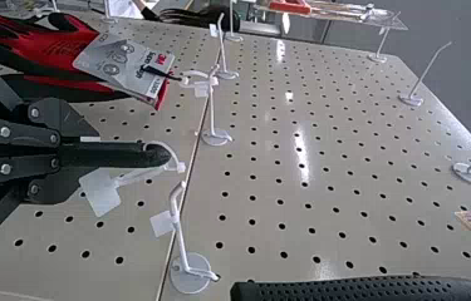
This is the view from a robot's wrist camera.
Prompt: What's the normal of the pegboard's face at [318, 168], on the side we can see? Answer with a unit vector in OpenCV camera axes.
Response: [0.15, -0.73, -0.67]

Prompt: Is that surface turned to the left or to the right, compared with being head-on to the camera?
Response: to the right

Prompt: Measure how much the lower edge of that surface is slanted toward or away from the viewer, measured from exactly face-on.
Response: toward the viewer by 47 degrees

